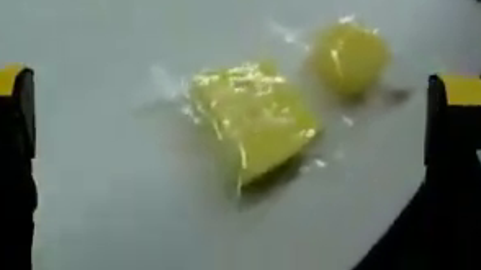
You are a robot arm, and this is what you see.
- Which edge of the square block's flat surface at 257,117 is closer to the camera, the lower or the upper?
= Lower.
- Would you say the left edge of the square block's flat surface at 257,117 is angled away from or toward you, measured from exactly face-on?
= Toward.
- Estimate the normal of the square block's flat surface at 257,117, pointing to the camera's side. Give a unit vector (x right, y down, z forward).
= x=0.40, y=-0.42, z=-0.82
